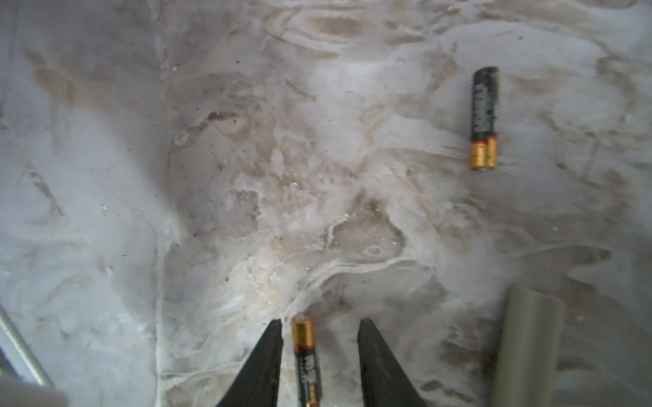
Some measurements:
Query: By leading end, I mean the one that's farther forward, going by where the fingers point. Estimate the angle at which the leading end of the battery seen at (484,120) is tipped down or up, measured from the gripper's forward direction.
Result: 60 degrees up
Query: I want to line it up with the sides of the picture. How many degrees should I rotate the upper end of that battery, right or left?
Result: turn it 1 degree left
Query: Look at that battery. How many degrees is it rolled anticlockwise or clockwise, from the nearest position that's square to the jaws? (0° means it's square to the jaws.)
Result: 4 degrees clockwise
